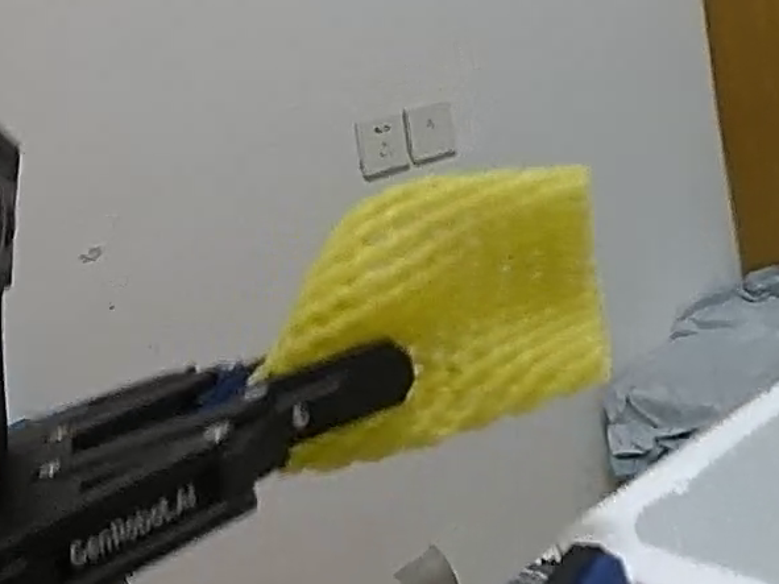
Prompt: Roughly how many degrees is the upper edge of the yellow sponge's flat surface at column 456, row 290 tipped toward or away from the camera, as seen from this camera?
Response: 7° toward

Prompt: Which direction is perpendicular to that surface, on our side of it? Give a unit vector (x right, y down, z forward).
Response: (0.06, 0.13, -0.99)

